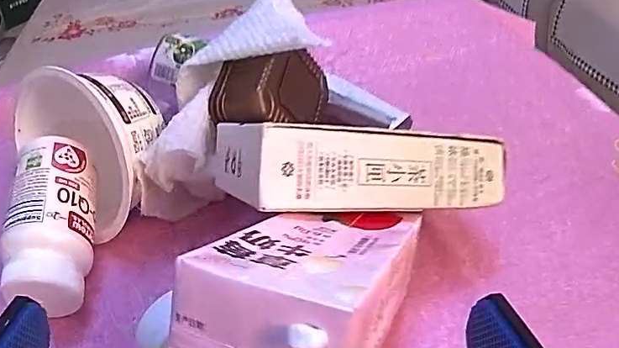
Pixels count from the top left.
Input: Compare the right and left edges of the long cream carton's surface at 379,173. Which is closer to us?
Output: Left.
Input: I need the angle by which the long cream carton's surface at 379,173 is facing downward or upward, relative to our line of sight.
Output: Up by 1 deg.
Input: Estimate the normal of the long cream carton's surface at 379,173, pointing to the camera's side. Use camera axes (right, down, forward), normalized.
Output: [0.40, -0.01, -0.91]
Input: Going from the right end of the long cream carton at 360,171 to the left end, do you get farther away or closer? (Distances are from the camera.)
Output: Closer.
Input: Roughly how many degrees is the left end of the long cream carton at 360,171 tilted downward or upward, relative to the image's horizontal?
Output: Up by 2 deg.
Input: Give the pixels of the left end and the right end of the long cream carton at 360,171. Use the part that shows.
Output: 214,164 and 504,177
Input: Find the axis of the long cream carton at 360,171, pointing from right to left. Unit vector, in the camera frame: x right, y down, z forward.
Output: [-0.92, -0.04, -0.39]
